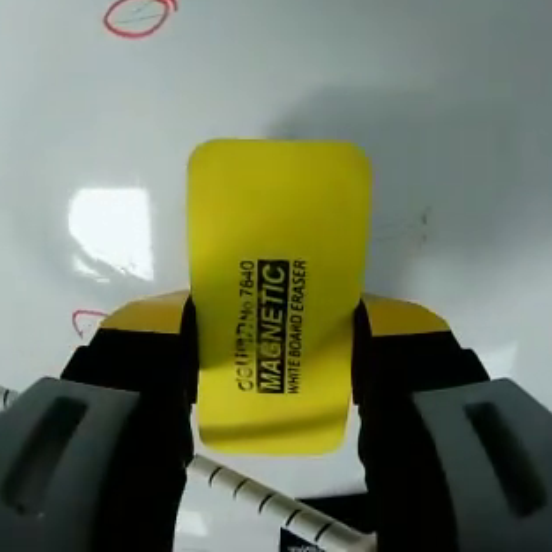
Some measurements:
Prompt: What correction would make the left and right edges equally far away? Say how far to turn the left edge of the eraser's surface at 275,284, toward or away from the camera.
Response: Turn it away from the camera by 1°.

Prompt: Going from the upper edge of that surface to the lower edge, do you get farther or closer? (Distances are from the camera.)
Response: Farther.

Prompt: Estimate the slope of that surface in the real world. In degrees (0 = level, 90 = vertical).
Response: 4°.

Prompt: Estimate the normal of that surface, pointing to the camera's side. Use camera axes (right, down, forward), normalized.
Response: (0.02, 0.32, -0.95)

